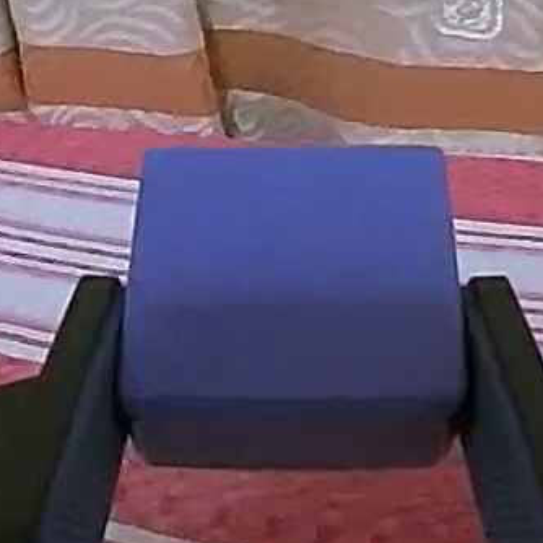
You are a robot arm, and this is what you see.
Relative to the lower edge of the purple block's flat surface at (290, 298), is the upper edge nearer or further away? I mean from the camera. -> further away
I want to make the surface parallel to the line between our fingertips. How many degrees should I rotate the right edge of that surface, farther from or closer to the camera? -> turn it 1 degree closer to the camera
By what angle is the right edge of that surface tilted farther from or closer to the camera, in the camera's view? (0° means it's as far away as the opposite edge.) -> 2 degrees farther
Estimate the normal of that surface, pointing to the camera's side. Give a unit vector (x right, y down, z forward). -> x=0.01, y=-0.47, z=-0.88
